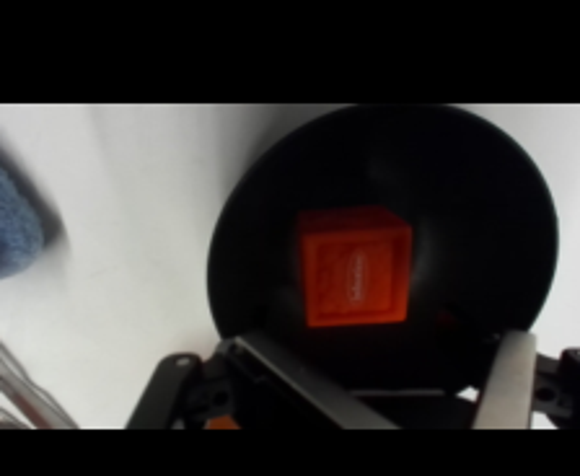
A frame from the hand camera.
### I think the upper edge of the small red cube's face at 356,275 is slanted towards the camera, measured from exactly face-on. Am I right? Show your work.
Normal (right, down, forward): x=0.04, y=0.28, z=-0.96
Result: yep

